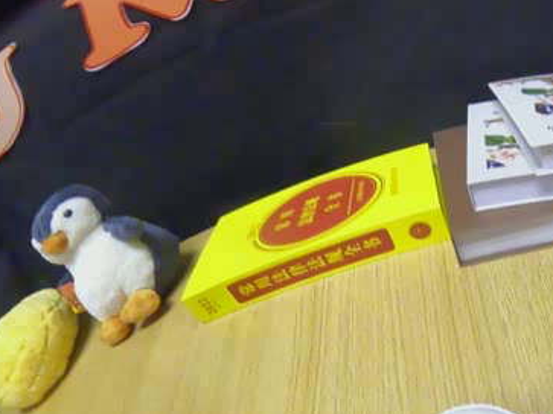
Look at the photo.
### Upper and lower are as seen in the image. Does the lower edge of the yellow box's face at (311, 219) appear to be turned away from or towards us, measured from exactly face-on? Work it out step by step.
Normal (right, down, forward): [-0.46, -0.81, -0.37]
Result: Towards.

